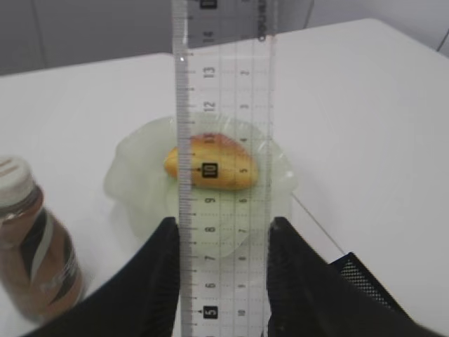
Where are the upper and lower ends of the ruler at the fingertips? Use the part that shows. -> (223, 0) and (224, 336)
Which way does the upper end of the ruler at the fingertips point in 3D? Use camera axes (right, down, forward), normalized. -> (0.00, -0.97, -0.25)
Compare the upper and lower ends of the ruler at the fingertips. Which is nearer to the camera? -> the upper end
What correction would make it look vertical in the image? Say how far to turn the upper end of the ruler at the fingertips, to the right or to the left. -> 0°
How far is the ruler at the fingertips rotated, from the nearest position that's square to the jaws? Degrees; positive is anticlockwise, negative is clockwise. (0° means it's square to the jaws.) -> 0
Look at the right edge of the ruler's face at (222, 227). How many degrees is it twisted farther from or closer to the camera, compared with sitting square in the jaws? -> closer to the camera by 2°
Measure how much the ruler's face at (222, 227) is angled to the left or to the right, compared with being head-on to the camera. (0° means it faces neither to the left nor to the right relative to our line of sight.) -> to the left by 1°
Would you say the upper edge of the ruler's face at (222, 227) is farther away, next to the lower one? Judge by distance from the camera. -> no
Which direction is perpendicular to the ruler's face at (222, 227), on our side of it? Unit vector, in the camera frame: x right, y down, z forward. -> (0.00, 0.22, -0.98)
